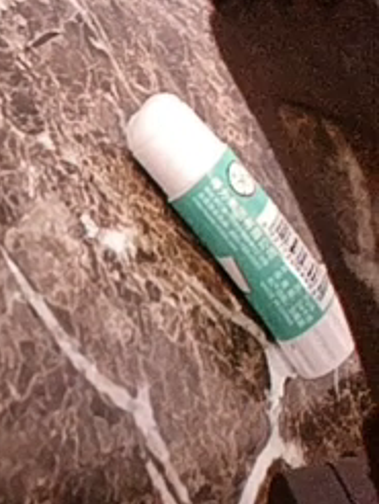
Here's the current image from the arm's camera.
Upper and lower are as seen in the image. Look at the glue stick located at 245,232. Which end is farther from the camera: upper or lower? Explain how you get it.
Ends: lower 337,367; upper 141,108
Axis, upper to lower (right, down, forward): x=0.63, y=0.75, z=0.19
Result: lower
